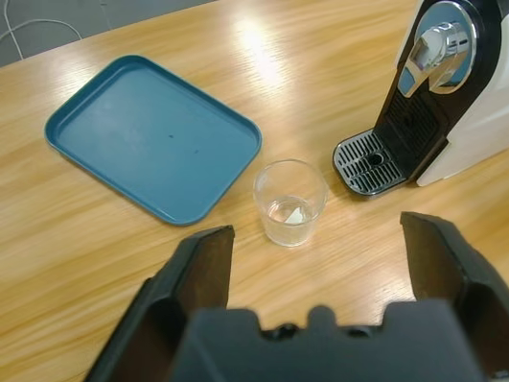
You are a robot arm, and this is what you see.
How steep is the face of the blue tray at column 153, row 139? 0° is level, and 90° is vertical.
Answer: 0 degrees
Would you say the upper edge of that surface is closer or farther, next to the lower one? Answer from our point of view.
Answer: Farther
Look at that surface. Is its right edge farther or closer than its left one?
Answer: Closer
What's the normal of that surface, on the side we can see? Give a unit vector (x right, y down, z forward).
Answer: x=-0.09, y=-0.45, z=-0.89
